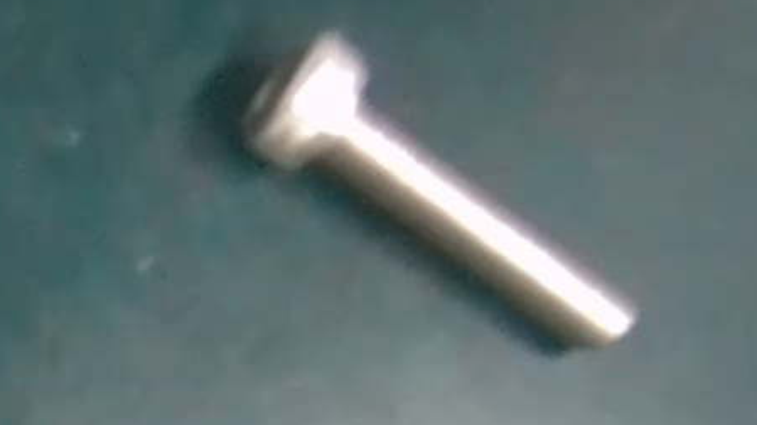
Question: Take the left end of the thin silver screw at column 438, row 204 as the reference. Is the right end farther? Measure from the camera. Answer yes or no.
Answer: yes

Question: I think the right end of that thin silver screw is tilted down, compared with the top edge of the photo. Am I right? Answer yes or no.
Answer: yes

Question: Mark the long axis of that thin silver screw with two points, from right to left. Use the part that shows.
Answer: column 618, row 339 and column 269, row 77

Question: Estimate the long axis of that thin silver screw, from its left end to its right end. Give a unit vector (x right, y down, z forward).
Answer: x=0.76, y=0.60, z=0.27

